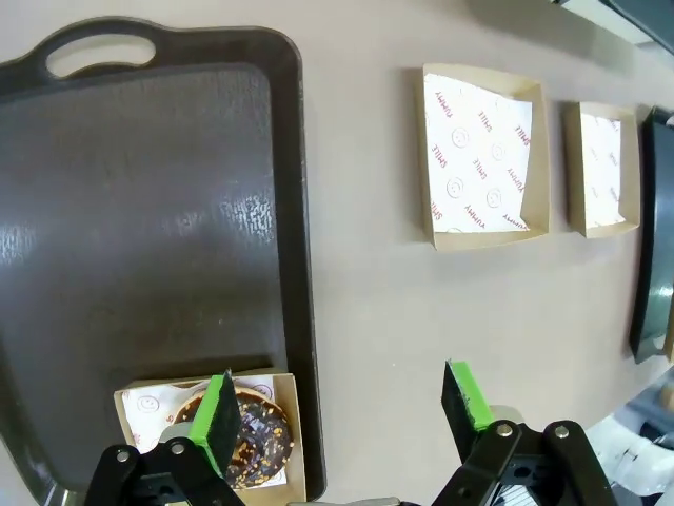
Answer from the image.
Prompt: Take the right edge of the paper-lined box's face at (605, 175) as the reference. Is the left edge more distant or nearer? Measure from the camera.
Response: Nearer.

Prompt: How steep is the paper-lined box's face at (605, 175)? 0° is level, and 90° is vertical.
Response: 1°.

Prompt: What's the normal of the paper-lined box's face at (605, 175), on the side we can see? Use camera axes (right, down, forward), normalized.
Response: x=0.28, y=0.16, z=-0.95

